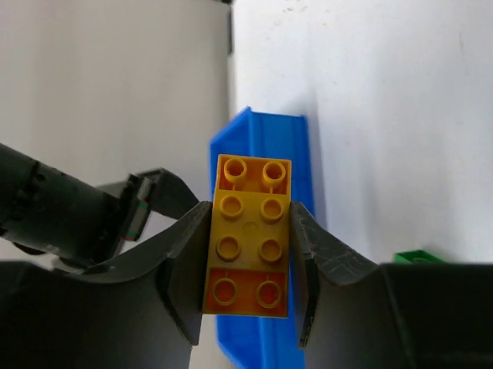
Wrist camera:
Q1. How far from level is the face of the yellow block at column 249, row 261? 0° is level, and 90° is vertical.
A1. 70°

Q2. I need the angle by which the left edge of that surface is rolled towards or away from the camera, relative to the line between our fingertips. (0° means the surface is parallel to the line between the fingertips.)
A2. towards by 4°

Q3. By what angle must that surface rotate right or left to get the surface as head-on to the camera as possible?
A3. turn it left by 1°

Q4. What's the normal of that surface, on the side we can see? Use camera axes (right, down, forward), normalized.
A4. x=0.01, y=-0.25, z=-0.97

